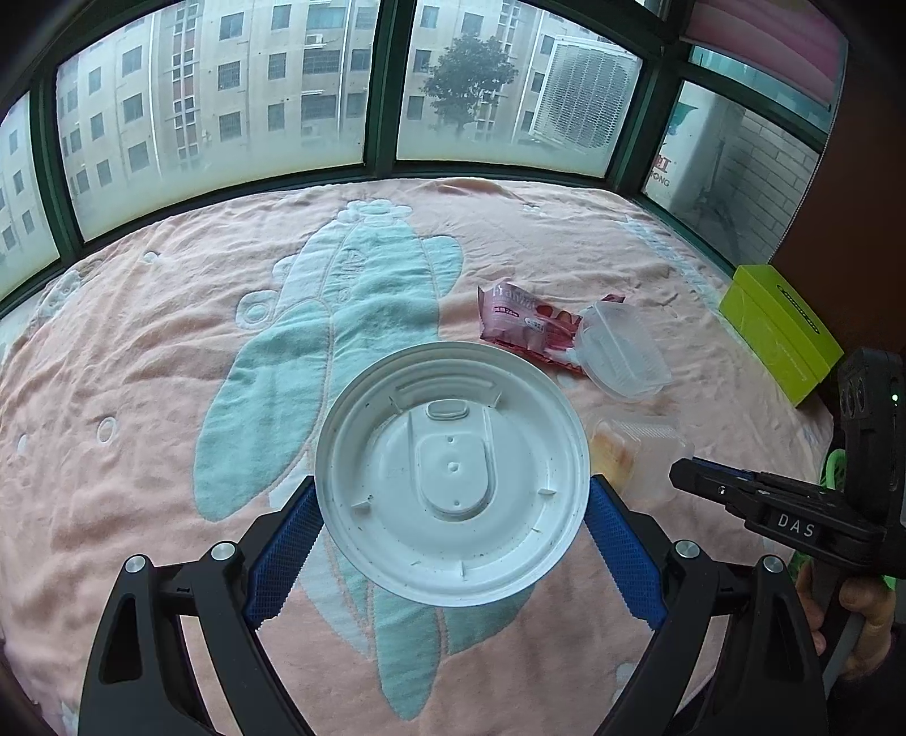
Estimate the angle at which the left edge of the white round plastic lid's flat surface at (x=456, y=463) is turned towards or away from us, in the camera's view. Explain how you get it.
Normal (right, down, forward): [0.03, -0.57, -0.82]
Result: 3° towards.
